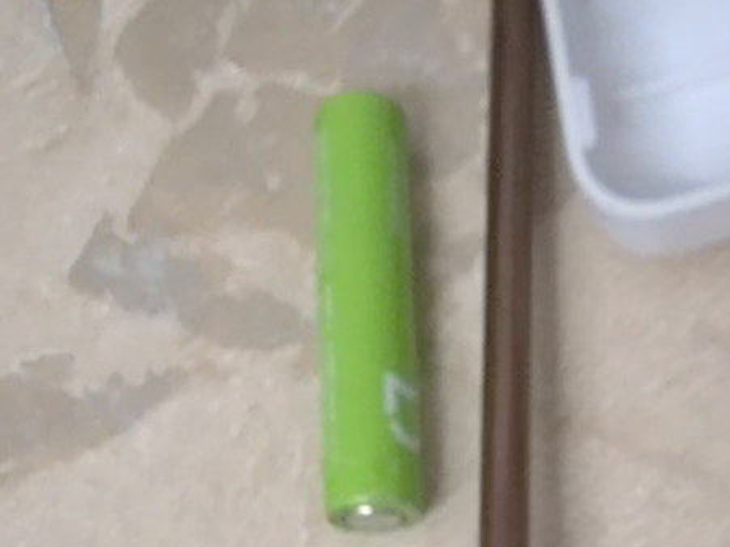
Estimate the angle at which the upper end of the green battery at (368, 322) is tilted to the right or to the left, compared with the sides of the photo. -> 2 deg left
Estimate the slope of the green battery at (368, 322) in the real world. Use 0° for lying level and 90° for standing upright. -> 1 deg
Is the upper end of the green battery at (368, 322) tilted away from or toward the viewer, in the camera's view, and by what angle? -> 27 deg away
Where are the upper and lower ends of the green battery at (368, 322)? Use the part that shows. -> (360, 93) and (375, 530)
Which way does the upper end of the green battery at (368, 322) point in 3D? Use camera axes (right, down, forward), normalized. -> (-0.02, -0.88, 0.47)
